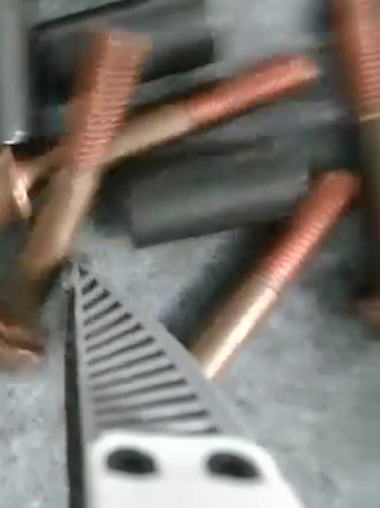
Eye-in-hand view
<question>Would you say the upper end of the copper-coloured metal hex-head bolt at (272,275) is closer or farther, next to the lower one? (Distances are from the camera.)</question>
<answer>farther</answer>
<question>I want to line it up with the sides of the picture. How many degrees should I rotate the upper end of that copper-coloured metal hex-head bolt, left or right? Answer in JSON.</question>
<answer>{"turn": "left", "degrees": 38}</answer>
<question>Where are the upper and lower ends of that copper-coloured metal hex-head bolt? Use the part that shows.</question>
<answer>(351,173) and (199,369)</answer>
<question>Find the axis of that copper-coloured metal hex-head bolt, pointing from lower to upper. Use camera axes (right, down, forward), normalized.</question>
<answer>x=0.59, y=-0.80, z=0.11</answer>
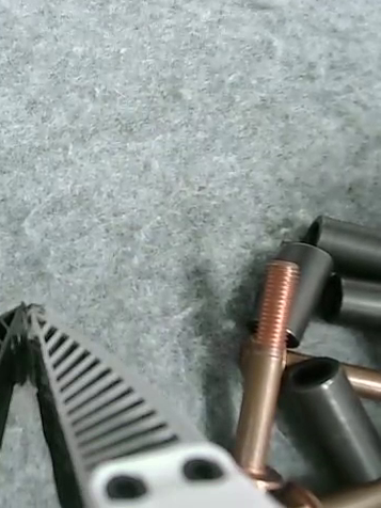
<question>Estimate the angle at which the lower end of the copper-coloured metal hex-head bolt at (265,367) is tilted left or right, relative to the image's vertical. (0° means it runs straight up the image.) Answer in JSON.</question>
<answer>{"direction": "left", "degrees": 10}</answer>
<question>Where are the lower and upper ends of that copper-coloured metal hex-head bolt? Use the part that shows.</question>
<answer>(246,480) and (282,260)</answer>
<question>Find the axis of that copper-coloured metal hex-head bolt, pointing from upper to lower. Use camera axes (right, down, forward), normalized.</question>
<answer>x=-0.18, y=0.96, z=-0.22</answer>
